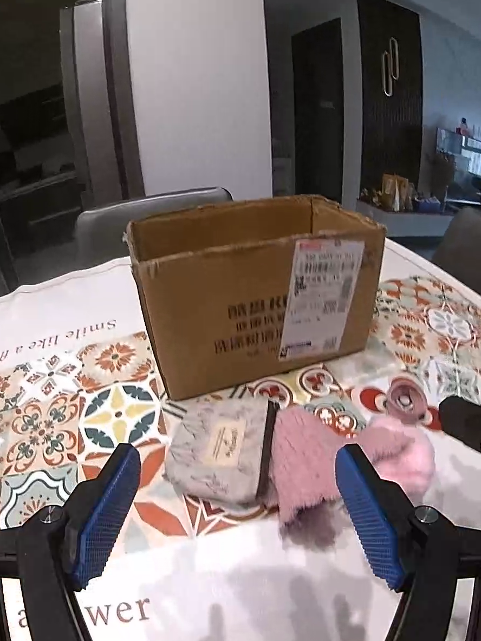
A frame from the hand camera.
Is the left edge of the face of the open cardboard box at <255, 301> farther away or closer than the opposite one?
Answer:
Closer.
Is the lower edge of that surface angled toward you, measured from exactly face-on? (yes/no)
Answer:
No.
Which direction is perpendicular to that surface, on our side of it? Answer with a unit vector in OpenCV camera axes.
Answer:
[0.32, 0.52, -0.79]
